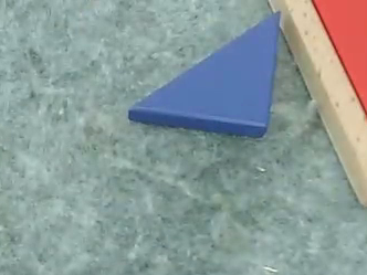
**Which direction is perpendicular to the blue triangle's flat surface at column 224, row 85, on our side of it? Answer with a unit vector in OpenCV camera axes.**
(0.10, -0.53, -0.84)

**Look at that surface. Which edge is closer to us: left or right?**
Left.

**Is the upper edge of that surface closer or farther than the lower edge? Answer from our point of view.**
Farther.

